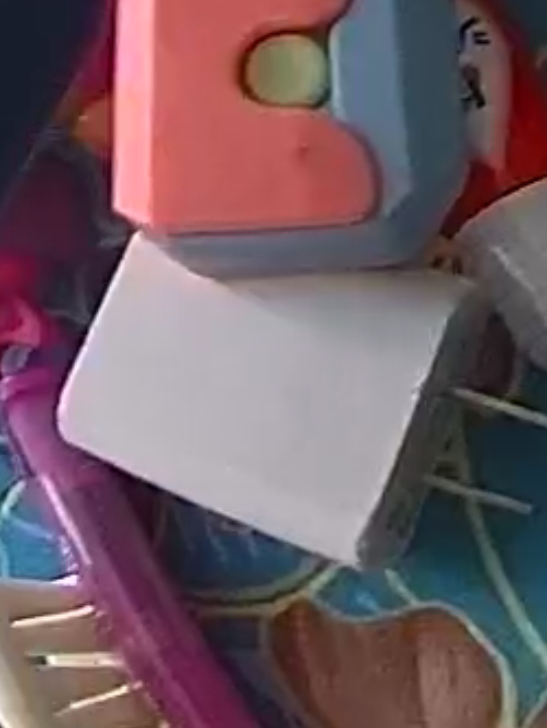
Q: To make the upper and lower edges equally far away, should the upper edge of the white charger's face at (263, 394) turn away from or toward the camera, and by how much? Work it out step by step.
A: Normal (right, down, forward): x=-0.30, y=-0.10, z=-0.95
Result: turn it toward the camera by 5°
